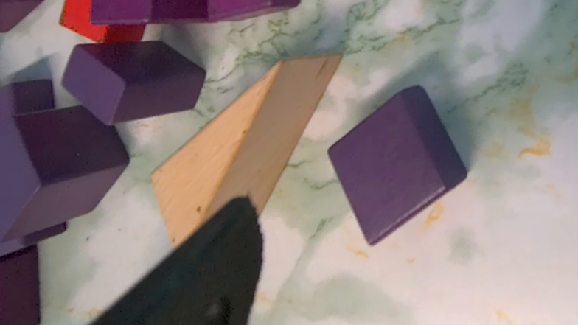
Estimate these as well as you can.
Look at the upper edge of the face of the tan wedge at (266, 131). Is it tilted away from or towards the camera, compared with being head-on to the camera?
Towards
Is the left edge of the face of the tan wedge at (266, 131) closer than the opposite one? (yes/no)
Yes
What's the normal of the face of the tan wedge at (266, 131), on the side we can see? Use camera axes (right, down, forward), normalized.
x=0.66, y=0.62, z=-0.42
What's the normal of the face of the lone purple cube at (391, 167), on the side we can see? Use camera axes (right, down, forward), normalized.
x=-0.63, y=0.17, z=-0.76
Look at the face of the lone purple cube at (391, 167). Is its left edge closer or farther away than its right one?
Farther away
